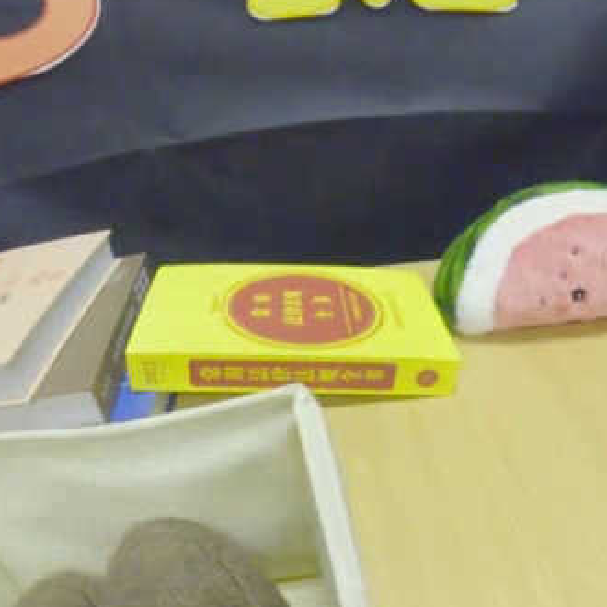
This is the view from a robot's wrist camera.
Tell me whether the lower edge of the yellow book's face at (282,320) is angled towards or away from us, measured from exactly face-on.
Towards
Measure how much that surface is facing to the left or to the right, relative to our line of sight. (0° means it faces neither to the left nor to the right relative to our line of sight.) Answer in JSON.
{"direction": "right", "degrees": 4}
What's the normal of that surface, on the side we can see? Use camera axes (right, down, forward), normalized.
[0.06, -0.87, -0.49]
